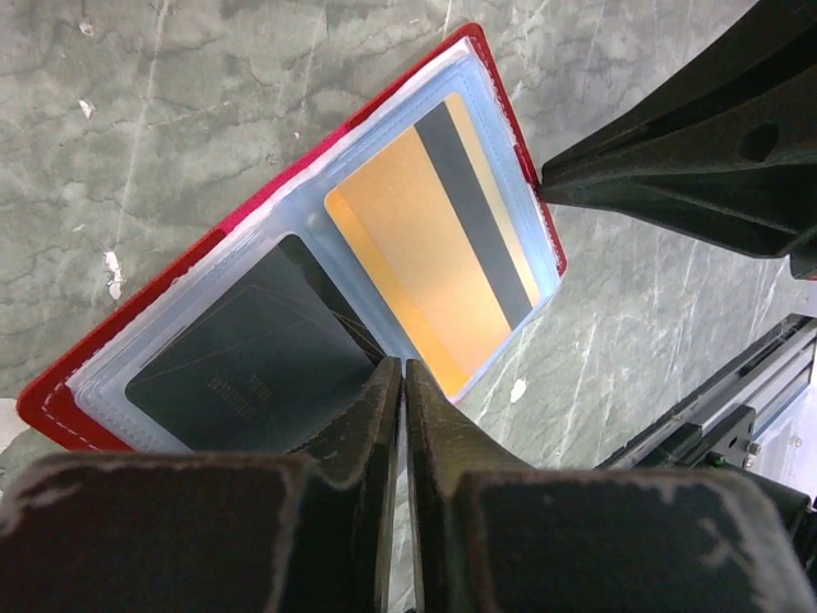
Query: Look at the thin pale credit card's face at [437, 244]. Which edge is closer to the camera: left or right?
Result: Left.
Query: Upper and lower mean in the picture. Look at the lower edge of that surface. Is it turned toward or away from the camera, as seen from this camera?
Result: Away.
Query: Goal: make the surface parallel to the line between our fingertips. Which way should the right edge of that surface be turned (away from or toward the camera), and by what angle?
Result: Turn it 37° toward the camera.
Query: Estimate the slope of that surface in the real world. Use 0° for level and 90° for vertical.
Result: 2°.
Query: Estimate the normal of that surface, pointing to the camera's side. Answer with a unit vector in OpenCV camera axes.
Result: [0.59, 0.23, -0.77]
